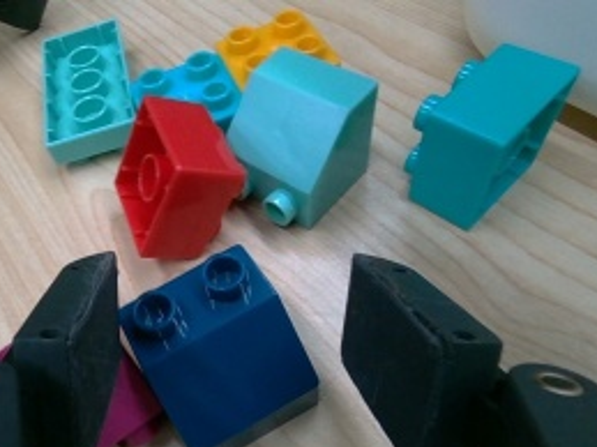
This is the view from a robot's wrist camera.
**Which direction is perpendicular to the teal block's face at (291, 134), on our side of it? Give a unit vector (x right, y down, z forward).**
[-0.43, 0.04, -0.90]

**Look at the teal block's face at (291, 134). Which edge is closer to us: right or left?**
Right.

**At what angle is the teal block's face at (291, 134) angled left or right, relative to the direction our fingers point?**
Left by 38 degrees.

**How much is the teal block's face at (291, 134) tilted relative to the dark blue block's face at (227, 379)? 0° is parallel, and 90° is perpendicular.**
45 degrees.

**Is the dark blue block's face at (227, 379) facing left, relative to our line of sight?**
No.

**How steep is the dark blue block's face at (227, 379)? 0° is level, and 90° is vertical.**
44 degrees.

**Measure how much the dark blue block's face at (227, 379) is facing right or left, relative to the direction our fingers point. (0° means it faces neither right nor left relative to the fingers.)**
Right by 8 degrees.

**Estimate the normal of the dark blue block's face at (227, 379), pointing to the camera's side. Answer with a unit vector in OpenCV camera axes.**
[0.34, 0.04, -0.94]

